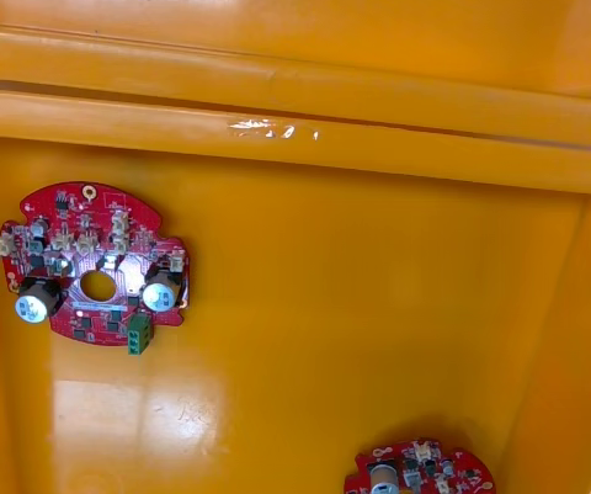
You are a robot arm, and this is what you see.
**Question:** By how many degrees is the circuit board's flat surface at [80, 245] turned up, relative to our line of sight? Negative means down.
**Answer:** -27

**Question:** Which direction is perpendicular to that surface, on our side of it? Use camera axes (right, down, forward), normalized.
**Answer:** x=0.03, y=0.43, z=-0.90

